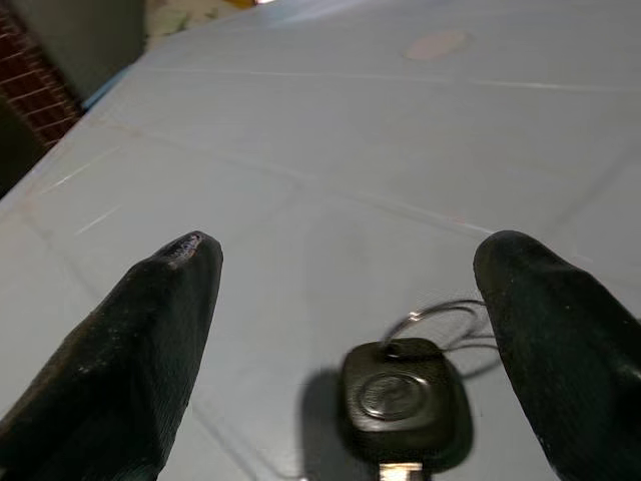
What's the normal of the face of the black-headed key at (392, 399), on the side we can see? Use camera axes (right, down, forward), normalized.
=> x=-0.27, y=-0.72, z=-0.64
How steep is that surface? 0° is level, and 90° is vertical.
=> 2°
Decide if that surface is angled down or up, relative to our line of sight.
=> Up
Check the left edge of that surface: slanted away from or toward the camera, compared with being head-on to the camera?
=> Away from the camera
